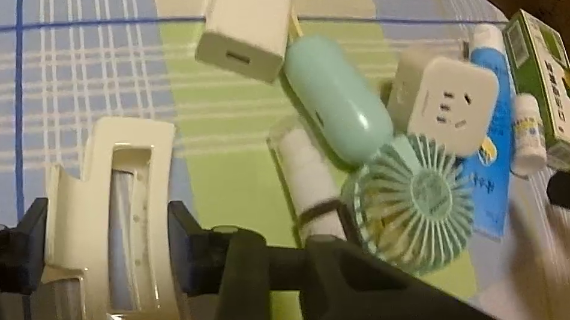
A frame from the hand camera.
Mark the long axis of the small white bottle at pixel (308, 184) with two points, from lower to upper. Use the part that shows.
(327, 246) and (287, 121)
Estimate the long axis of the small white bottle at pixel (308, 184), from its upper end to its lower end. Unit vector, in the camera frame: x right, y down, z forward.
x=0.28, y=0.84, z=-0.47
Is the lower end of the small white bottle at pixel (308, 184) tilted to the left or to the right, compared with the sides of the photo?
Right
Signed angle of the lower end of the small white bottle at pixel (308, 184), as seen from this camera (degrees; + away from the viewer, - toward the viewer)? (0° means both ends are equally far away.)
-25
